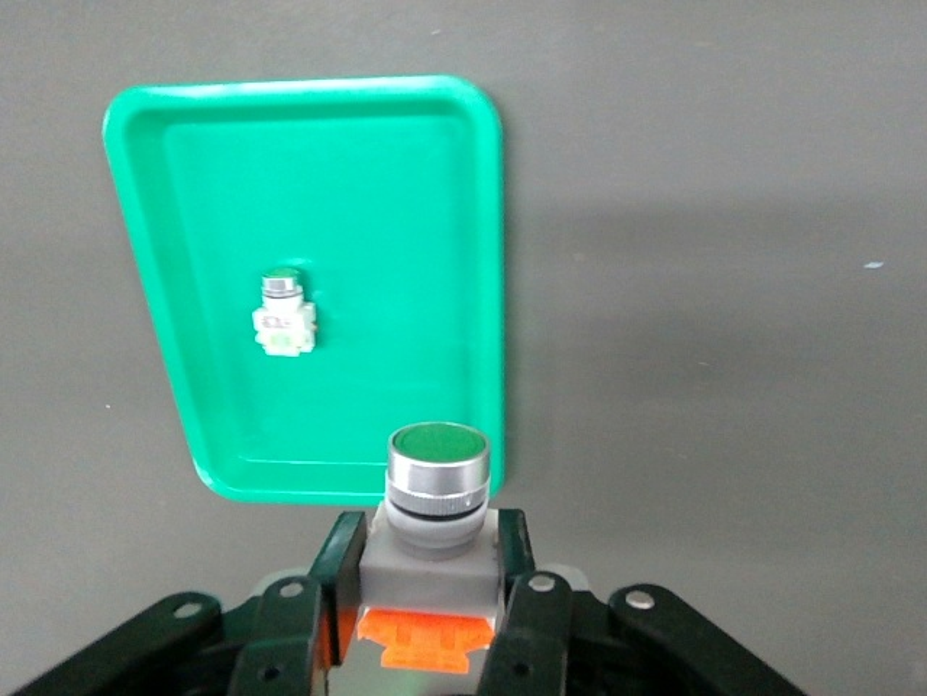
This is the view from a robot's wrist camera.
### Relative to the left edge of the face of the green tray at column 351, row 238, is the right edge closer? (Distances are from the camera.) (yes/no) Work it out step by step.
Normal (right, down, forward): (-0.08, 0.41, -0.91)
Result: yes

